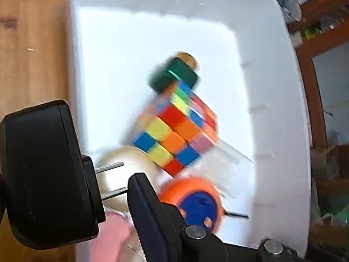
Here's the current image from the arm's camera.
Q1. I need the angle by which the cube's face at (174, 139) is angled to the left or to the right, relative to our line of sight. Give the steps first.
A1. Normal (right, down, forward): x=-0.11, y=0.49, z=-0.86
Result: 8 degrees to the left.

